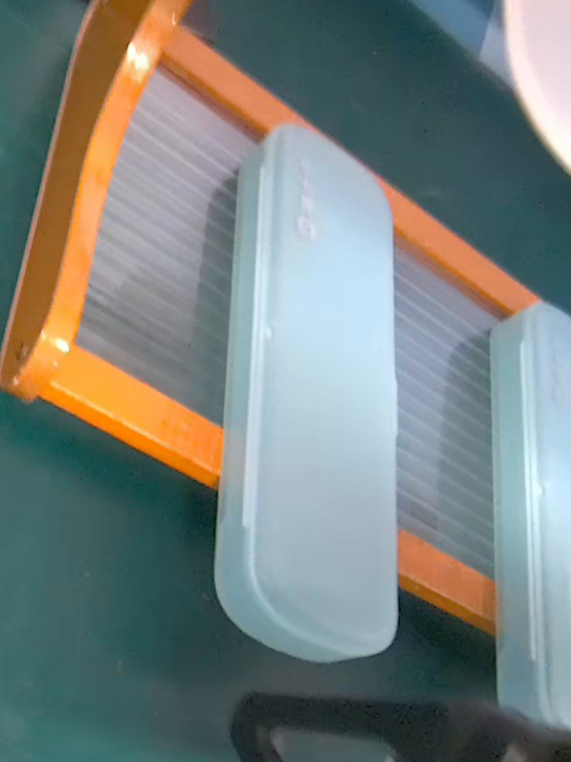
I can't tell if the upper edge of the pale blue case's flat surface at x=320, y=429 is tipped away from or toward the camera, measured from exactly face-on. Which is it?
Away
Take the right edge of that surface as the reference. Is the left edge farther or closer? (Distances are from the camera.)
Closer
